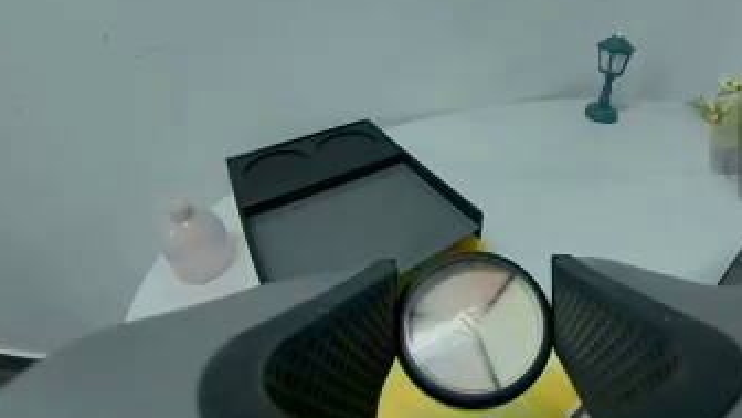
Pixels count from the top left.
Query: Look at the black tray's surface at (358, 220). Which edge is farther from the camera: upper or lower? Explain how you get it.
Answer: Normal (right, down, forward): x=-0.11, y=-0.73, z=-0.68
Result: Upper.
